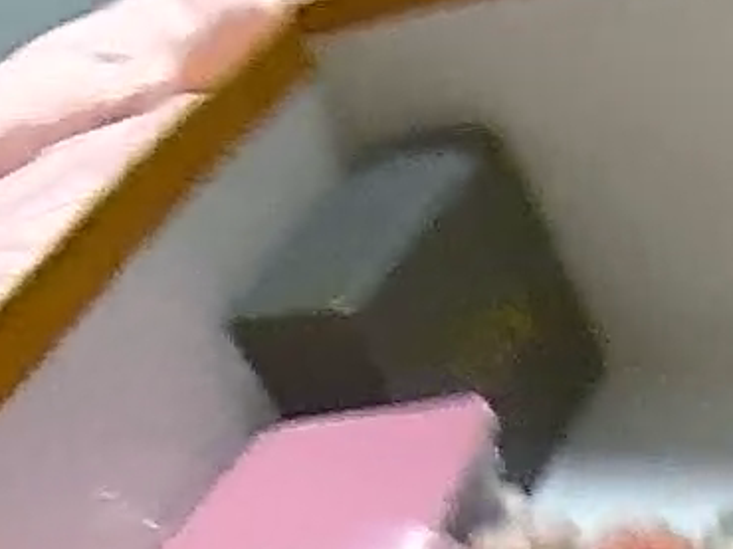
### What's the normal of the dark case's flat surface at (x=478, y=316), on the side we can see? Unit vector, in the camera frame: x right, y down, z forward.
(0.78, -0.11, -0.61)

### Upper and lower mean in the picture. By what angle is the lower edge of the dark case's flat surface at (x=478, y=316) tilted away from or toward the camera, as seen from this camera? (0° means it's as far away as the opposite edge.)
Toward by 8°

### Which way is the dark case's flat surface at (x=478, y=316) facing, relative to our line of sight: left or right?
Right

